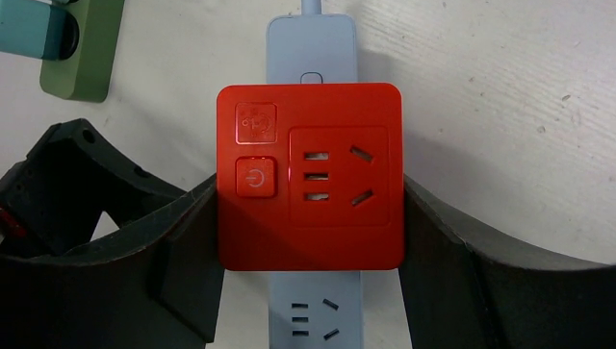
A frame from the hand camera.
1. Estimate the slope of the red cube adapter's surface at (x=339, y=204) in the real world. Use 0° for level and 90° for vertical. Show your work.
Normal (right, down, forward): (-0.05, 0.05, -1.00)
Up: (-0.42, 0.11, -0.90)
Result: 23°
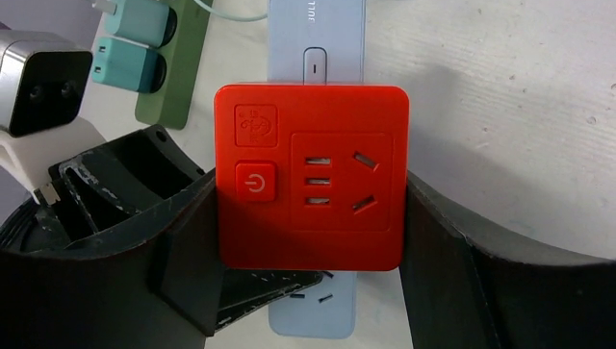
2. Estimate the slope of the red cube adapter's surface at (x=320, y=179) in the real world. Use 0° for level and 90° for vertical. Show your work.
Normal (right, down, forward): (-0.06, 0.18, -0.98)
Up: (-0.59, -0.02, -0.80)
Result: 35°
